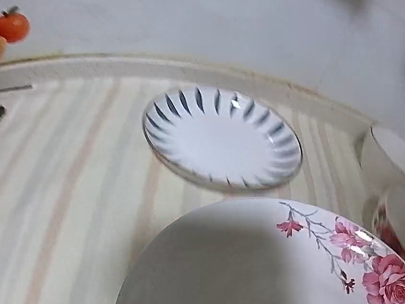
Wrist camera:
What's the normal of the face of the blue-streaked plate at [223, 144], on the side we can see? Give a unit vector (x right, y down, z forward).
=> (0.19, -0.71, -0.68)
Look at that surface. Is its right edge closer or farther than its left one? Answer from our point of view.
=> farther
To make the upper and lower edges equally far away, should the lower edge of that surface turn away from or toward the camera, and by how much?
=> turn it 49° away from the camera
